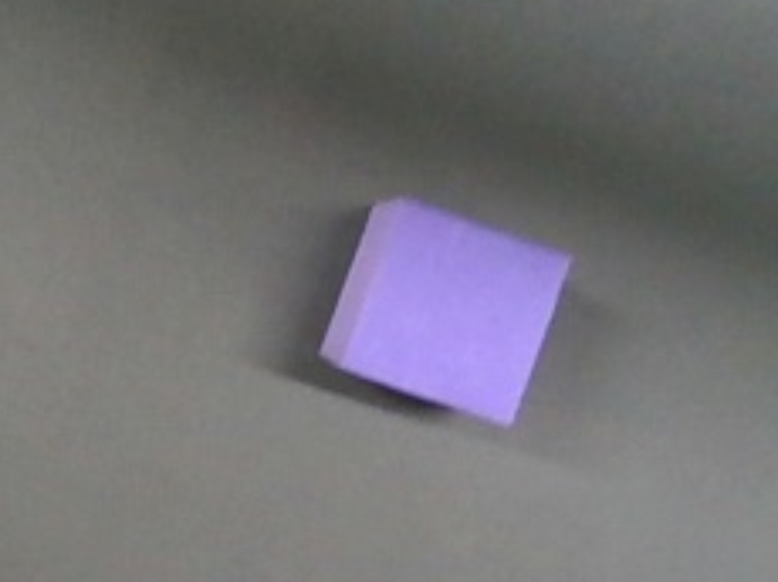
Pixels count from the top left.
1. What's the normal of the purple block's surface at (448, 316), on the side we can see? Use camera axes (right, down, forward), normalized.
(0.15, 0.01, -0.99)
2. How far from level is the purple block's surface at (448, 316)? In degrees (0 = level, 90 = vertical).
1 degree
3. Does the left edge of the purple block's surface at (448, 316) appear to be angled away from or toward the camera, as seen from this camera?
toward the camera
